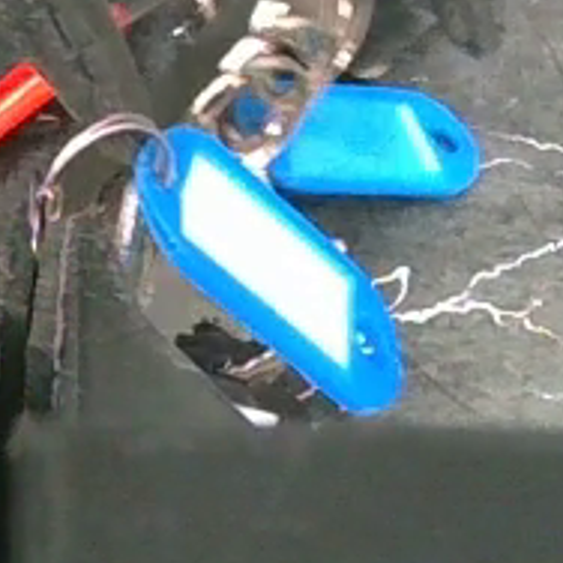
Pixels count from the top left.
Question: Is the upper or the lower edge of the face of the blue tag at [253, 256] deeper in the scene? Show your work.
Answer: Normal (right, down, forward): x=0.73, y=-0.35, z=-0.59
Result: Upper

